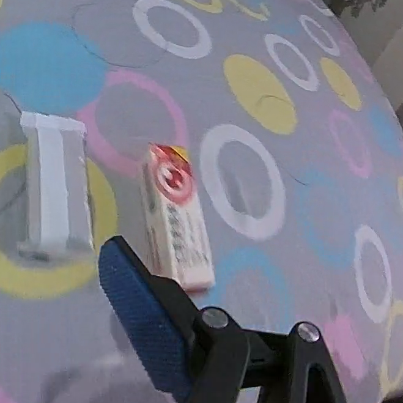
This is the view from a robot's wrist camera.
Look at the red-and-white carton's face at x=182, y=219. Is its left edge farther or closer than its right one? Closer.
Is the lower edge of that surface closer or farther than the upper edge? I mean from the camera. Closer.
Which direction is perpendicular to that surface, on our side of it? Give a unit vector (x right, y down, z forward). (0.57, -0.45, -0.69)
